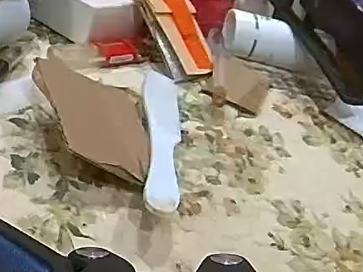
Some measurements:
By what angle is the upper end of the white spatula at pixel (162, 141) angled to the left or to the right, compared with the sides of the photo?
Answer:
Left by 1°.
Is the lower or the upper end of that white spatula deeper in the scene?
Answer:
Upper.
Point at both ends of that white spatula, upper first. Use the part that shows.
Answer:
(160, 69) and (161, 213)
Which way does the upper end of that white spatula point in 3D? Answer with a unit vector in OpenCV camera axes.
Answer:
(-0.04, -0.42, 0.91)
